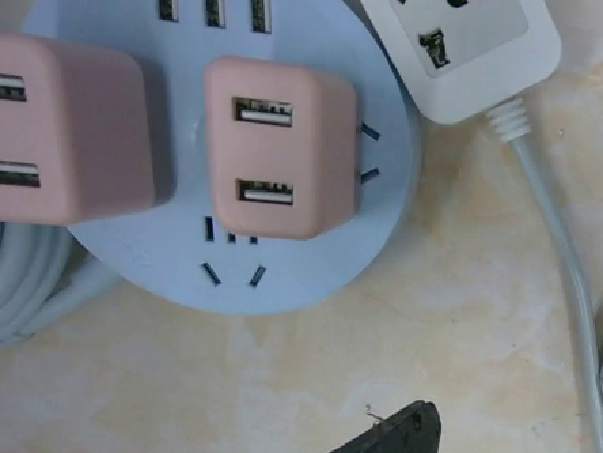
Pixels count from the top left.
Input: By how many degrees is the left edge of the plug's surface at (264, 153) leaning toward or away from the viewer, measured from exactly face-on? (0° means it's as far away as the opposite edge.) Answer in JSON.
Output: {"direction": "away", "degrees": 17}
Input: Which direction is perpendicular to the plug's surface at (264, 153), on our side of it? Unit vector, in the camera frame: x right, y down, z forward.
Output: [-0.25, 0.17, -0.95]
